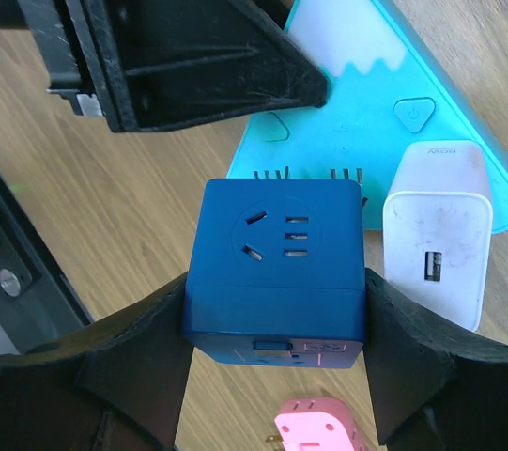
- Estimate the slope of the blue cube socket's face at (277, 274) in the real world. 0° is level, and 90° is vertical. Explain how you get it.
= Normal (right, down, forward): [-0.12, -0.49, -0.86]
Up: [-0.48, 0.28, -0.83]
Result: 50°
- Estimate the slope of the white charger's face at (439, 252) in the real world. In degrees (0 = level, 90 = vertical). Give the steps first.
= Normal (right, down, forward): [-0.45, 0.44, -0.77]
Up: [-0.48, 0.28, -0.83]
Result: 10°
